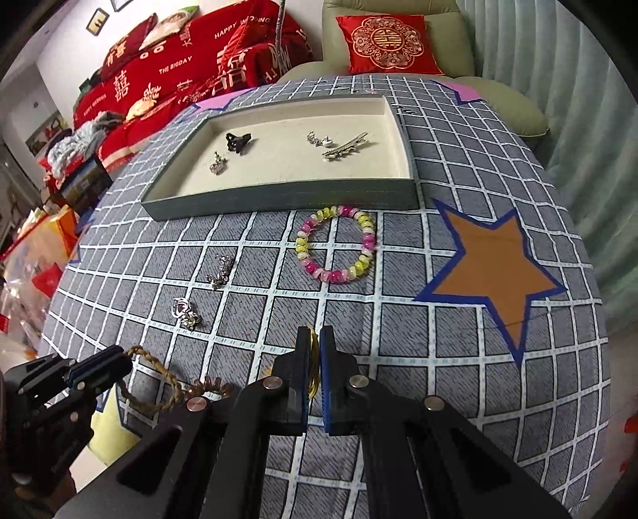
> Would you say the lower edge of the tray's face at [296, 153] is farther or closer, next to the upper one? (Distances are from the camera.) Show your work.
Normal (right, down, forward): x=-0.12, y=-0.54, z=-0.83
Result: closer
